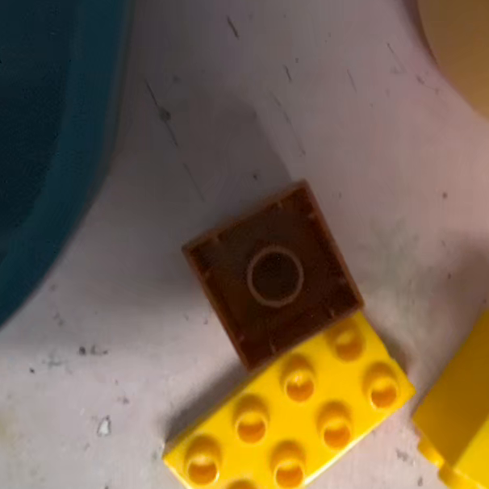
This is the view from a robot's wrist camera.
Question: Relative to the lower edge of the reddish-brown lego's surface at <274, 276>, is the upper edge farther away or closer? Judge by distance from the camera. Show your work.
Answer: Normal (right, down, forward): x=-0.03, y=0.10, z=-0.99
Result: closer

